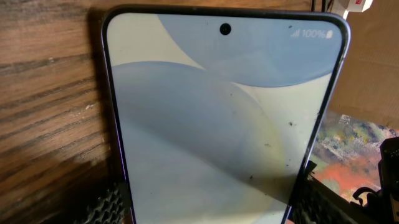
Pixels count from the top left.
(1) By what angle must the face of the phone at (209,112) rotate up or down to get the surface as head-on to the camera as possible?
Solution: Turn it 27° up.
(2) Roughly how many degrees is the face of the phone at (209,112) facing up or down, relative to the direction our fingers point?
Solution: 1° down.
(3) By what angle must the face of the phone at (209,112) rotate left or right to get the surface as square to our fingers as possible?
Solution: Turn it 1° right.
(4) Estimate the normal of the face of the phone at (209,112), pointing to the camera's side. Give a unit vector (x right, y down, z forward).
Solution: x=-0.02, y=0.45, z=-0.89
